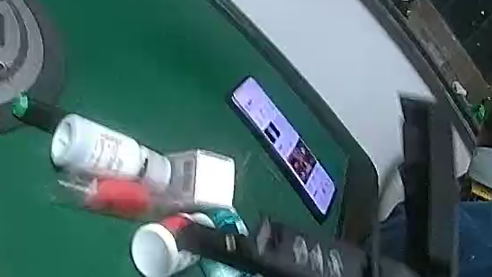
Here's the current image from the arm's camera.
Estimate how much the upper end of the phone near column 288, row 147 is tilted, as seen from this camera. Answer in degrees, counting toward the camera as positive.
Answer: 7
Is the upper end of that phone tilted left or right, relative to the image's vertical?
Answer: left
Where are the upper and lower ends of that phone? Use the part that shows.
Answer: column 238, row 86 and column 333, row 211
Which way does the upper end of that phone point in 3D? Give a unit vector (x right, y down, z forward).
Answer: [-0.65, -0.76, -0.05]
